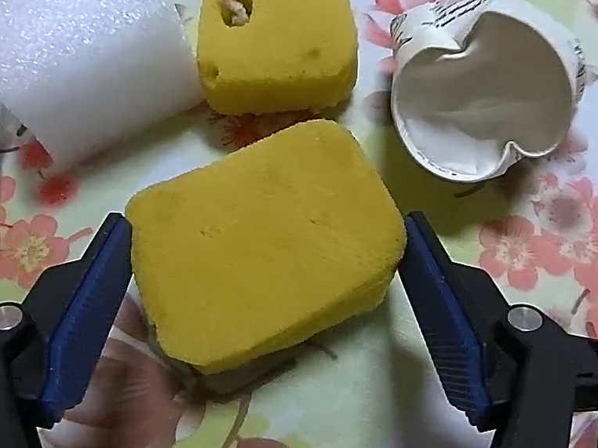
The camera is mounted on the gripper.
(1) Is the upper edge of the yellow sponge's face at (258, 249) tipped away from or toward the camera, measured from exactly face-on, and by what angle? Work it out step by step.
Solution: Normal (right, down, forward): (-0.04, -0.34, -0.94)
Result: Away by 17 deg.
